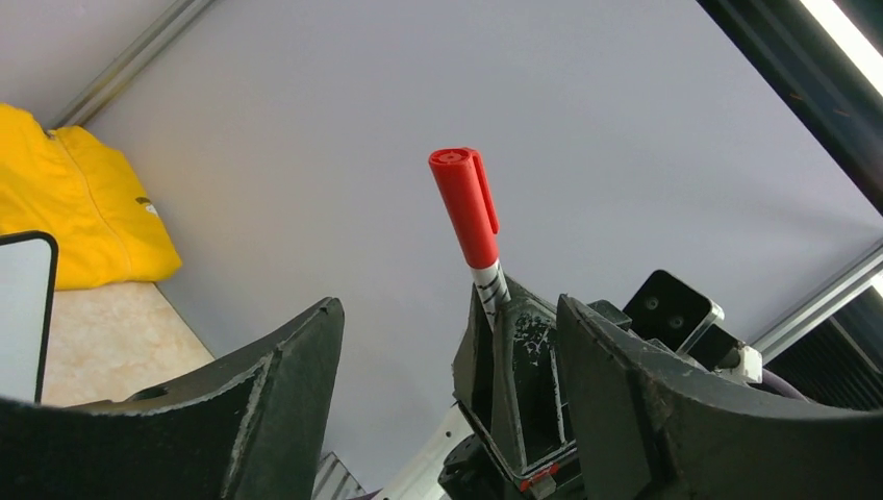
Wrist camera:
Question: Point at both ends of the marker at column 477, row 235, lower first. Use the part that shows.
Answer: column 503, row 324 and column 451, row 146

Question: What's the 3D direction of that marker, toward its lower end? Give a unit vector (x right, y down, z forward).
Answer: [0.27, 0.72, 0.64]

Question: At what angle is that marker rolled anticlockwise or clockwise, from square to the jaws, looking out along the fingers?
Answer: 15° anticlockwise

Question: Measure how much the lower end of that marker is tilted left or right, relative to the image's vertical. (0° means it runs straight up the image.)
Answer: 16° right

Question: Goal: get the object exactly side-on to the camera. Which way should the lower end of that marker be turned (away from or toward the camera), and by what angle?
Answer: Turn it 41° toward the camera

